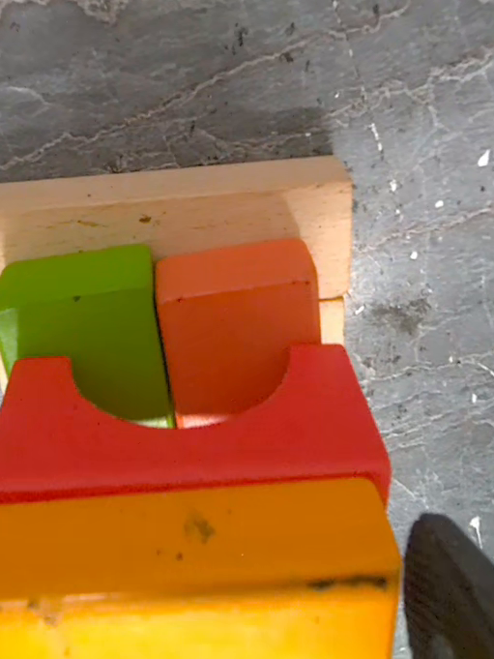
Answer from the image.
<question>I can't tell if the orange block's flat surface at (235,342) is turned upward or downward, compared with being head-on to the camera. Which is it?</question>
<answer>Down</answer>
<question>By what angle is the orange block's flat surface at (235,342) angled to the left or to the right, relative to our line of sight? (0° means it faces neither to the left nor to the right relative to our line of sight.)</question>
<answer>Right by 6 deg</answer>
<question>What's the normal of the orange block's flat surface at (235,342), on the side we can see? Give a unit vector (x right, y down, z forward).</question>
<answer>[0.10, 0.52, -0.85]</answer>
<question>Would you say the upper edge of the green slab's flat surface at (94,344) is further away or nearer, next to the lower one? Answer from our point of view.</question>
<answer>Nearer</answer>
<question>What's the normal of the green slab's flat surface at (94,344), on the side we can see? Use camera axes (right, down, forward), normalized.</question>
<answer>[0.16, 0.51, -0.85]</answer>
